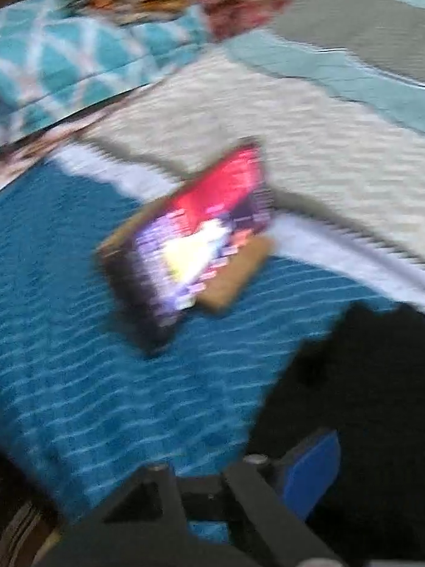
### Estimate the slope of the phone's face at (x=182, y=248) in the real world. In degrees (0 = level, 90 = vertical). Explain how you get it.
Normal (right, down, forward): [0.76, 0.11, -0.64]
Up: [-0.06, -0.71, -0.70]
Result: 71°.

